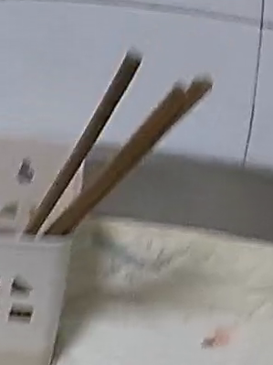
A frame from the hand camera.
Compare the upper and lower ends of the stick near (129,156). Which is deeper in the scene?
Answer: lower
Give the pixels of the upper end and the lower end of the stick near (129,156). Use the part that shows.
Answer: (202,72) and (51,238)
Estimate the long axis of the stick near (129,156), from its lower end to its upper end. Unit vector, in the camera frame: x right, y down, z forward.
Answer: x=0.61, y=-0.59, z=-0.53
